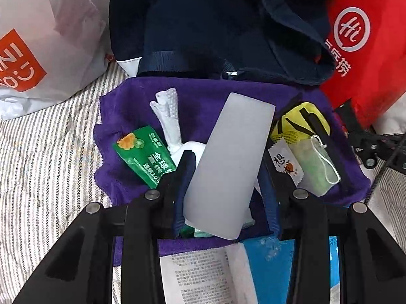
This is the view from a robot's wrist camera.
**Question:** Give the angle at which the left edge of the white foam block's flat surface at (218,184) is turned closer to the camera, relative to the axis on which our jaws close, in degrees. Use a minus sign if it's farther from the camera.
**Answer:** 1

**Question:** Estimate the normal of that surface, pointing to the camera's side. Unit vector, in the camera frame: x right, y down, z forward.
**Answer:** x=-0.07, y=-0.16, z=-0.99

